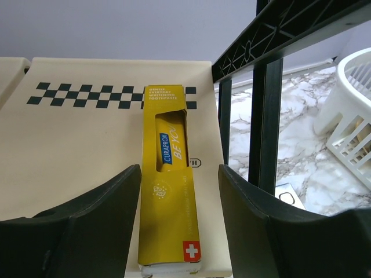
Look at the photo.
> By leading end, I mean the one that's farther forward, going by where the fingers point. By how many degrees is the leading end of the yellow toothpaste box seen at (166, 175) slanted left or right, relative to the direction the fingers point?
left by 5 deg
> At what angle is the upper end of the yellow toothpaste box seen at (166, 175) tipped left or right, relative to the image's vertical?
left by 2 deg
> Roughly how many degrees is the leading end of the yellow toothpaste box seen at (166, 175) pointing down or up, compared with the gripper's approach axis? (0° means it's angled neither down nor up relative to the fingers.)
0 deg
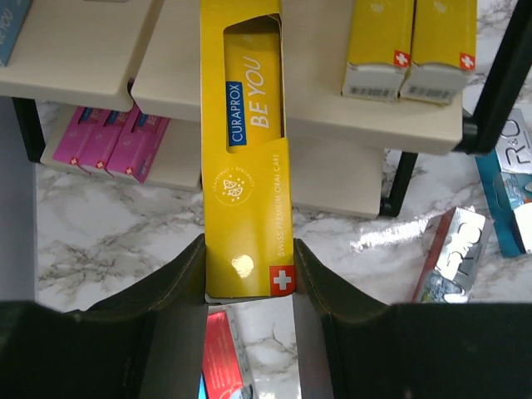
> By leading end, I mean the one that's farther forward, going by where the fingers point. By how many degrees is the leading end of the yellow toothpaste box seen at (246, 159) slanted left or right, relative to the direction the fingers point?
left by 3 deg
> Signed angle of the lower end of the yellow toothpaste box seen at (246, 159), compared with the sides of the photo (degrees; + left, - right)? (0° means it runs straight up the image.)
-2
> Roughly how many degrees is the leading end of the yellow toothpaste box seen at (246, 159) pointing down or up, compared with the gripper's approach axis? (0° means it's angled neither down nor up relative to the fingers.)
up by 30 deg
